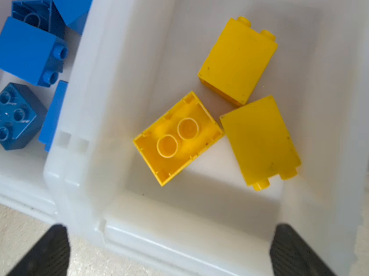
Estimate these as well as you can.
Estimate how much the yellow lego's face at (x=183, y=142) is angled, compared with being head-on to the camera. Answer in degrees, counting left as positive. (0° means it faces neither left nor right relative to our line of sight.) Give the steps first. Normal (right, down, forward): x=-0.10, y=-0.03, z=-0.99
Result: 6
